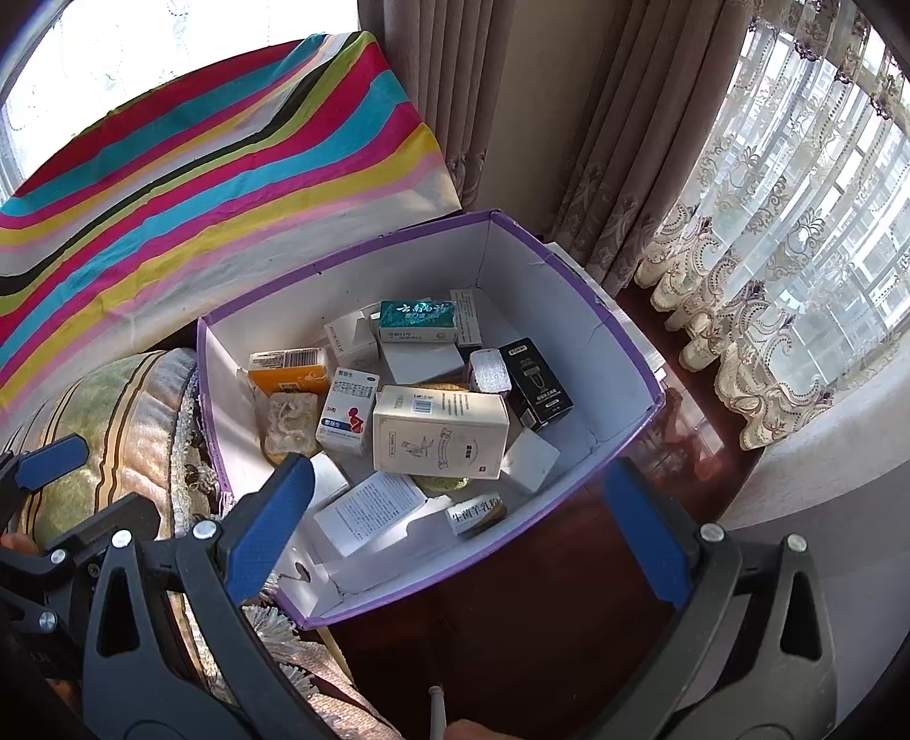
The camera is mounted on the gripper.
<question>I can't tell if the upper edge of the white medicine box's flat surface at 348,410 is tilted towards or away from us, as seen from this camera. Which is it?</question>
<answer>away from us</answer>
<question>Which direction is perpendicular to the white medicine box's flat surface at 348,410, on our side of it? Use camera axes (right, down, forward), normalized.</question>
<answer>x=0.10, y=-0.47, z=-0.88</answer>
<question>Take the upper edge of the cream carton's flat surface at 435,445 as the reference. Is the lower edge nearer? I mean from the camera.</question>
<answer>no</answer>
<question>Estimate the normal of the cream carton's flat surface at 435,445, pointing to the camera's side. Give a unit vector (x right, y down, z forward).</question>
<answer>x=0.03, y=0.34, z=-0.94</answer>
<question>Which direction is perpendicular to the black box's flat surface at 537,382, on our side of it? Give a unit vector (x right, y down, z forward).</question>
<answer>x=0.10, y=-0.48, z=-0.87</answer>
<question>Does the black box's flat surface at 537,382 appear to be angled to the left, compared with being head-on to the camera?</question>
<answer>no</answer>
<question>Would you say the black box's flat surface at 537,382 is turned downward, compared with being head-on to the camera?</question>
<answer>no</answer>
